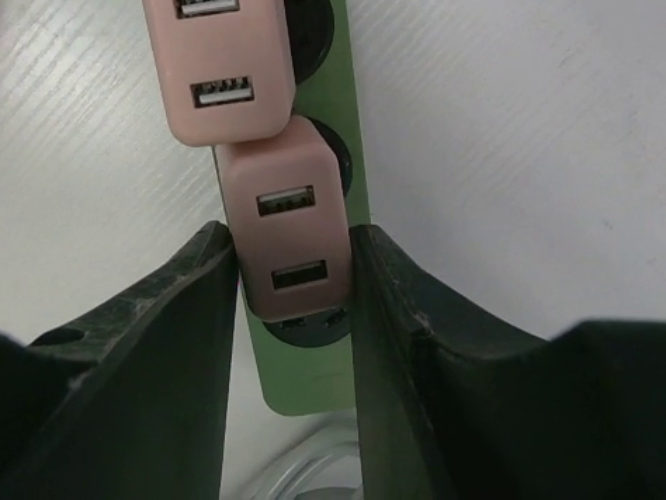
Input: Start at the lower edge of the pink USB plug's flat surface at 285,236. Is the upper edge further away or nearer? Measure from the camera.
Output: Nearer
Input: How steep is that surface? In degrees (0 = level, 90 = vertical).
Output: 3°
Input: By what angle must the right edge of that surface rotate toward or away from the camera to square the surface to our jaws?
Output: Turn it 5° toward the camera
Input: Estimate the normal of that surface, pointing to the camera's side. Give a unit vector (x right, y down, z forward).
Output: x=0.13, y=0.44, z=-0.89
